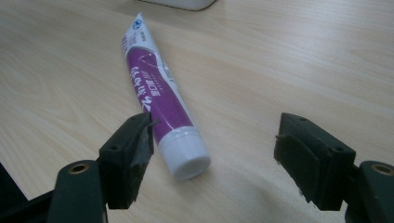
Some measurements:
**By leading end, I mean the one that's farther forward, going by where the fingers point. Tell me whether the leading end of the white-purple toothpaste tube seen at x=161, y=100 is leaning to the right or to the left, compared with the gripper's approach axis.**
left

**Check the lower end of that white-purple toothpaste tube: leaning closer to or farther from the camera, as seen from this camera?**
closer

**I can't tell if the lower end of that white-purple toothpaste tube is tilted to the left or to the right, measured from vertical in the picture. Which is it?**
right

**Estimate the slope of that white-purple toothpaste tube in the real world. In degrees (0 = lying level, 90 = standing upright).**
2°

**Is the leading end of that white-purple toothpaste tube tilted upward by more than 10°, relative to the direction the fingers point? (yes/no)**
yes

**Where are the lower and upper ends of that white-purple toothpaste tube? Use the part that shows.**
x=194, y=176 and x=125, y=18

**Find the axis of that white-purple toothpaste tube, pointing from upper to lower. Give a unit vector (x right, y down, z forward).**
[0.39, 0.69, -0.61]

